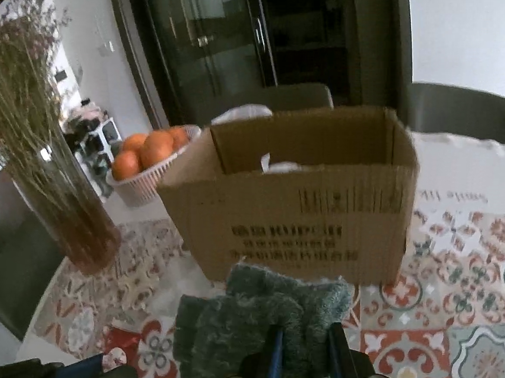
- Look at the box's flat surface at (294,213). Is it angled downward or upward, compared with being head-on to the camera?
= Down.
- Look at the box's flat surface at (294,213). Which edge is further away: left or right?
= Left.
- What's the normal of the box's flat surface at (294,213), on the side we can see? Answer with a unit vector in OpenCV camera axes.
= x=-0.25, y=0.59, z=-0.77
